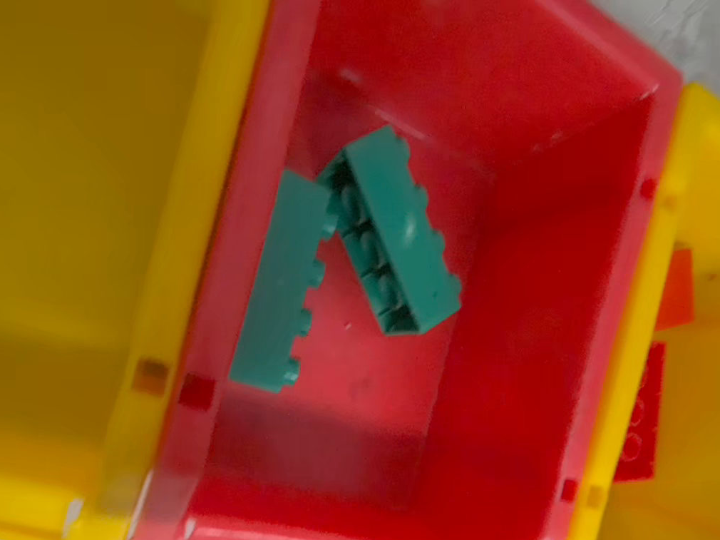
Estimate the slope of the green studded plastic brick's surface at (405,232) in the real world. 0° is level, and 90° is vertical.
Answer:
3 deg.
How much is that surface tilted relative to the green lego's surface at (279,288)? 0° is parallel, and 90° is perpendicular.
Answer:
7 deg.
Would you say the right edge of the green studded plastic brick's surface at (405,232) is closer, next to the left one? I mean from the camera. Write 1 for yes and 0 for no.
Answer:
0
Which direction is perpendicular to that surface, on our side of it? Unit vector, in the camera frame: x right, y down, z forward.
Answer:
(0.35, -0.15, -0.92)
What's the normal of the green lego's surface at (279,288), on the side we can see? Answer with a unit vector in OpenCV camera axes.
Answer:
(0.45, -0.10, -0.89)
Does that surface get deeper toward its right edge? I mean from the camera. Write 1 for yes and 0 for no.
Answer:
1
